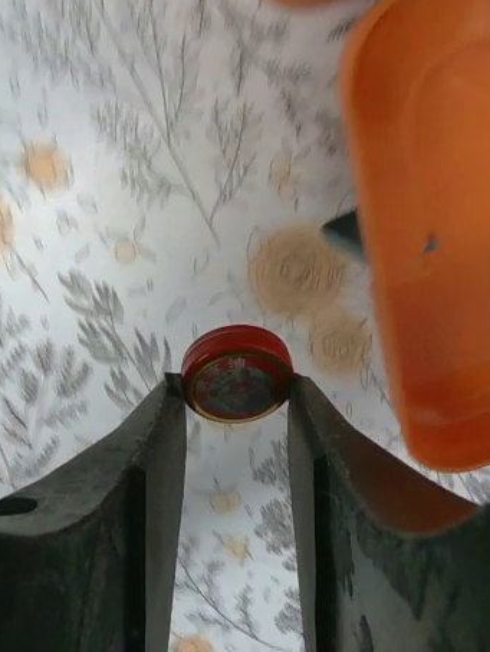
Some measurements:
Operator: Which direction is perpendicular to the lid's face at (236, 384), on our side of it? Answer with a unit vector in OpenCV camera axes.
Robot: x=0.04, y=0.49, z=-0.87
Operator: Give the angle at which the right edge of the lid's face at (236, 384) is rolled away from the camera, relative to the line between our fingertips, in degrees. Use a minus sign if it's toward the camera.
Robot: 2
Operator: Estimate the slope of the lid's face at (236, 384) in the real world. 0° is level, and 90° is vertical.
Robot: 13 degrees
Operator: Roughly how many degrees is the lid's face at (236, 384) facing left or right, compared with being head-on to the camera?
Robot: 2 degrees right
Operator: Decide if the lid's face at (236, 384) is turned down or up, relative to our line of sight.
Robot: Down
